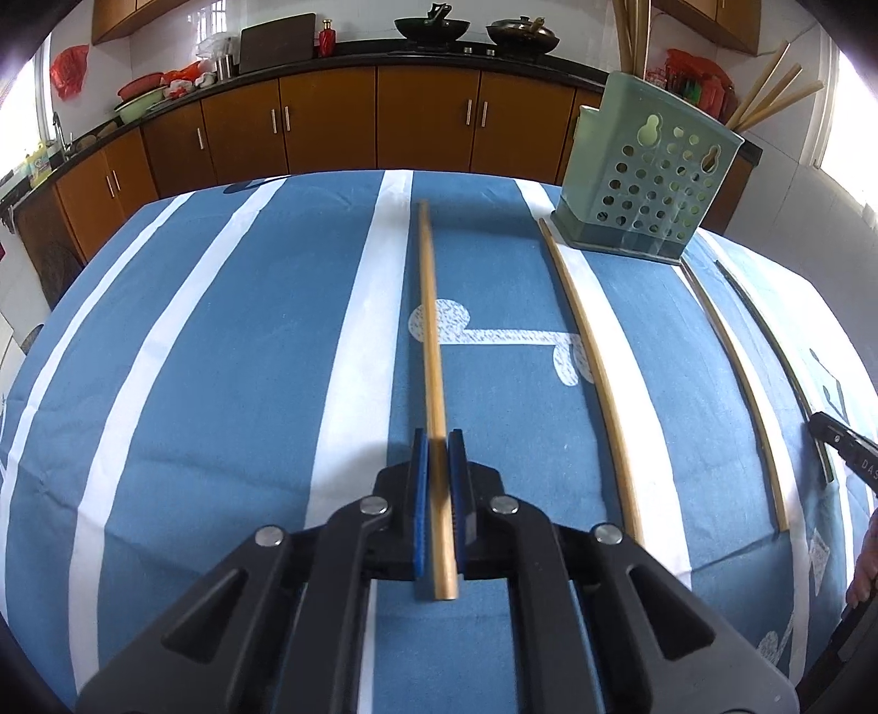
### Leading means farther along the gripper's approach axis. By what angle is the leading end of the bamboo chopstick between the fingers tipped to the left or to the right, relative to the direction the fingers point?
3 degrees left

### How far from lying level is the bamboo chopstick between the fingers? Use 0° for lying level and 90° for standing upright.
2 degrees

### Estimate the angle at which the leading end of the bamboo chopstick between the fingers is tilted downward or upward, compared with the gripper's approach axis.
35 degrees up

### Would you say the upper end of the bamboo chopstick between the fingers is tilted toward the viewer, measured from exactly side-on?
No

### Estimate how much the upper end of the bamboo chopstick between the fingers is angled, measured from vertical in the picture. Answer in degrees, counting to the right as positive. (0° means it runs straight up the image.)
-3

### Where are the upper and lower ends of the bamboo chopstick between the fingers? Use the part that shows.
(424, 201) and (446, 600)

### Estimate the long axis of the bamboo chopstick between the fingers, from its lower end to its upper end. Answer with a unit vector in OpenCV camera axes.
x=-0.05, y=-0.77, z=0.64

